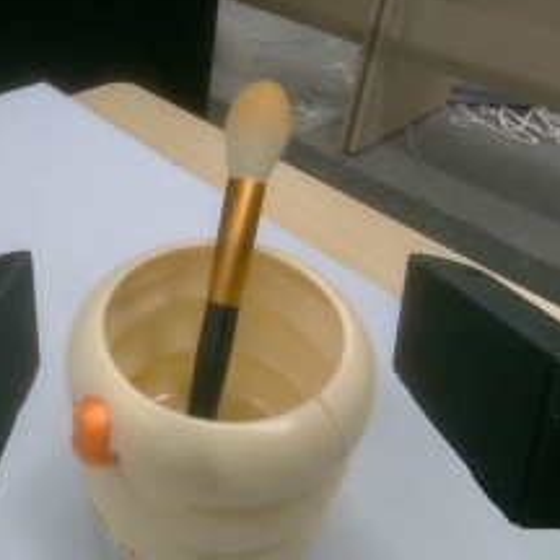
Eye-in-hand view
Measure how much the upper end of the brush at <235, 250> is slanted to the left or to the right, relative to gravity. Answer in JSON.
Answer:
{"direction": "right", "degrees": 4}
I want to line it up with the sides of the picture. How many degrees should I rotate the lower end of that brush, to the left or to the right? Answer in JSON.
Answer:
{"turn": "right", "degrees": 11}
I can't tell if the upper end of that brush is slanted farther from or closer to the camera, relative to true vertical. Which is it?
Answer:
farther
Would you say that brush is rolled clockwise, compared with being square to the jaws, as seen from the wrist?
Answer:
yes
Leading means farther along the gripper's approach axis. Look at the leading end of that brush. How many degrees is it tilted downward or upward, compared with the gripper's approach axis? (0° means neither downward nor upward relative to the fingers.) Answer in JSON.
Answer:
{"direction": "up", "degrees": 75}
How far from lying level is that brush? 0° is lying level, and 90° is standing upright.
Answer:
52 deg
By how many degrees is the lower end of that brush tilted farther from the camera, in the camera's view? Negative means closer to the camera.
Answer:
2
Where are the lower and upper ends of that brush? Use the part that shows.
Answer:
<200, 417> and <269, 81>
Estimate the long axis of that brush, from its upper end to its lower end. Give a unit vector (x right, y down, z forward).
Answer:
x=-0.20, y=0.98, z=0.06
